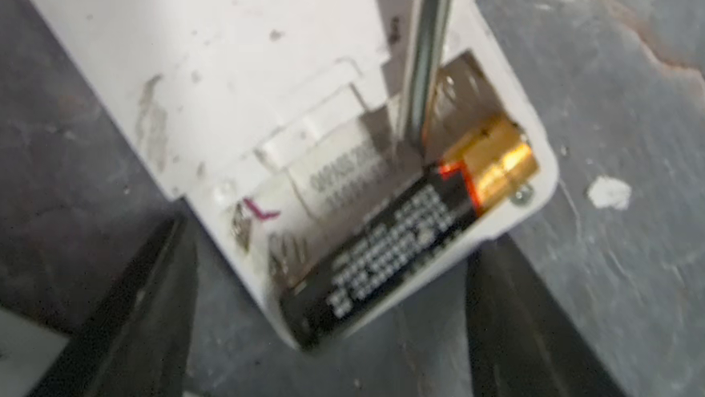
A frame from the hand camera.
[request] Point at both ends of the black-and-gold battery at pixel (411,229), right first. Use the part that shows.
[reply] (522,133) and (291,332)
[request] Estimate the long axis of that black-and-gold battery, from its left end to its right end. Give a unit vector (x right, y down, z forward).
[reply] [0.79, -0.58, -0.20]
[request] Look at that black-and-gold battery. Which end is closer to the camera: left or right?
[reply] right
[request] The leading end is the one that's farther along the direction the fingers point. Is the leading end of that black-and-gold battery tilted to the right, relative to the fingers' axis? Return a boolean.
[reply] true
